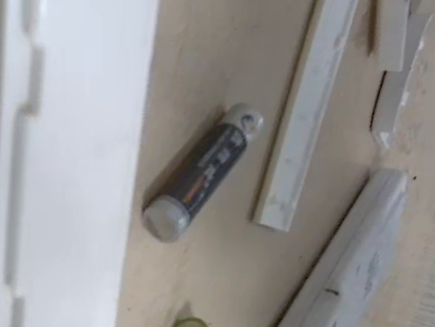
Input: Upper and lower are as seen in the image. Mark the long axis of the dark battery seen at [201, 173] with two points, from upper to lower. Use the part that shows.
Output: [253, 108] and [152, 234]
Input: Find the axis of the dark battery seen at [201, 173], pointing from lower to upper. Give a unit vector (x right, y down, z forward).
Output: [0.45, -0.55, 0.71]
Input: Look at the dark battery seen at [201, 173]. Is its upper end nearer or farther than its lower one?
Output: farther
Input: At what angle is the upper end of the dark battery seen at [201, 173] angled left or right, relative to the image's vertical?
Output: 39 deg right
